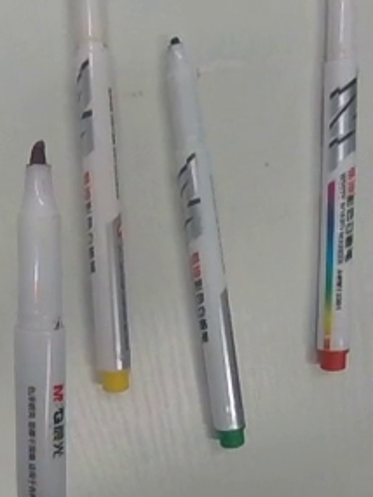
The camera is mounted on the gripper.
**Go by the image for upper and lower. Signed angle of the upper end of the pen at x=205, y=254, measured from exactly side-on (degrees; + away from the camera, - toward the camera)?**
-8

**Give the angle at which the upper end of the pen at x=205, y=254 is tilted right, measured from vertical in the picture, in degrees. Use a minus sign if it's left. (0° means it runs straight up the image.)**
-8

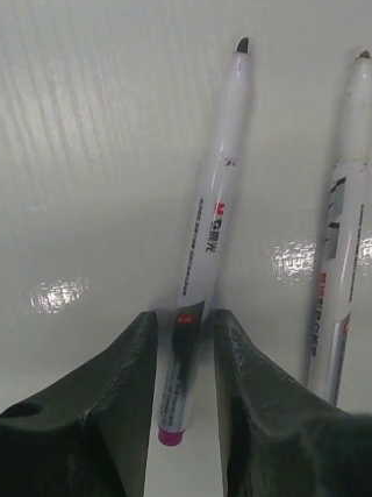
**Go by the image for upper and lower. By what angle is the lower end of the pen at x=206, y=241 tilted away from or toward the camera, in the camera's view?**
away by 20°

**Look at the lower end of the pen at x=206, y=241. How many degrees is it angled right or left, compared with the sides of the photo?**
left by 11°

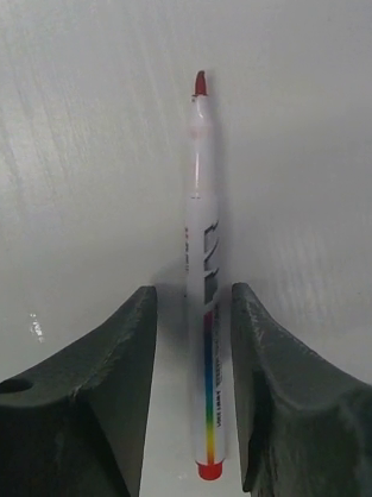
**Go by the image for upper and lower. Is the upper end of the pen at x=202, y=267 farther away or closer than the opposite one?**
closer

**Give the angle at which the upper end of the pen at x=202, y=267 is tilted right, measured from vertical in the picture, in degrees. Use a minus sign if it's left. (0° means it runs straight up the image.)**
-1

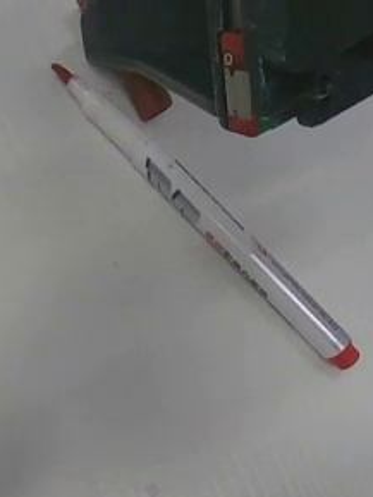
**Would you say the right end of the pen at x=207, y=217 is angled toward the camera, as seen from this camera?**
nope

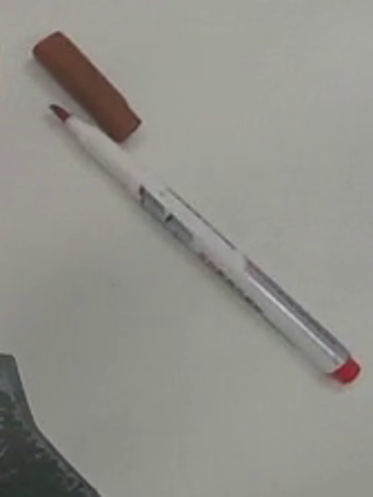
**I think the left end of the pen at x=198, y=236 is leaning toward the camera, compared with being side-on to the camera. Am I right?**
yep

